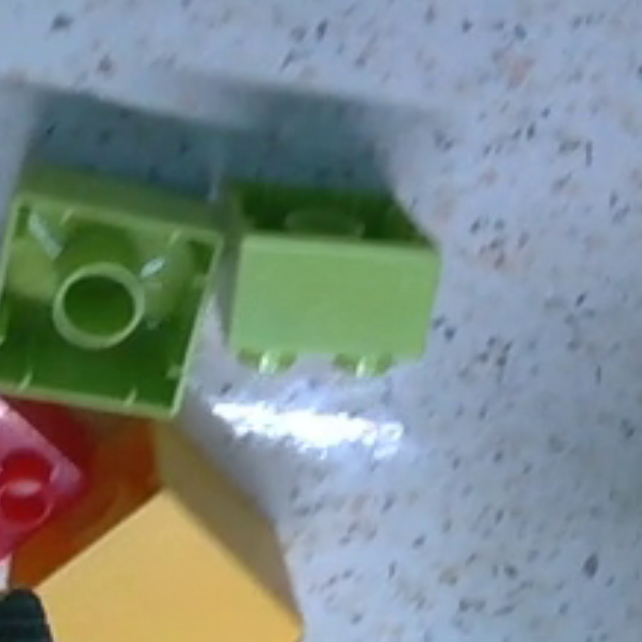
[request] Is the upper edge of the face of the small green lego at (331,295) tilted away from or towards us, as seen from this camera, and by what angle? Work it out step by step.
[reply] Normal (right, down, forward): [0.17, 0.41, -0.90]
Result: Towards by 23°
